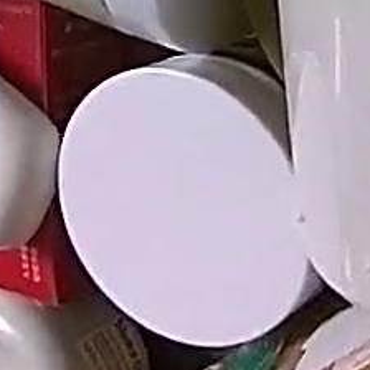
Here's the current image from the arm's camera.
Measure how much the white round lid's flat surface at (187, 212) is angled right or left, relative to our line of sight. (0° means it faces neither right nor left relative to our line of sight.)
left by 34°
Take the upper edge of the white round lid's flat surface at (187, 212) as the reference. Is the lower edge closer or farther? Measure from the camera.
farther
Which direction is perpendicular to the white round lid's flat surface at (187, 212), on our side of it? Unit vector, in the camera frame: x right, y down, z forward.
x=-0.53, y=0.28, z=-0.80
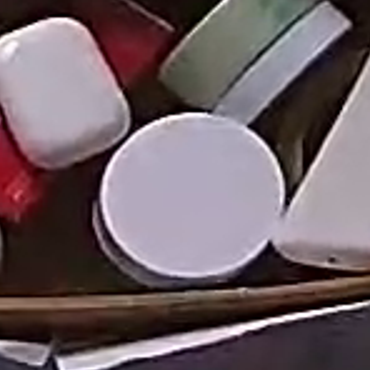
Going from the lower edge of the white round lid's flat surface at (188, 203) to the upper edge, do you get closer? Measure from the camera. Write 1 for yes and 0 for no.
0
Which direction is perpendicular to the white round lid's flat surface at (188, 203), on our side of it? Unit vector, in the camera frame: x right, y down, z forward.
x=0.16, y=-0.33, z=-0.93
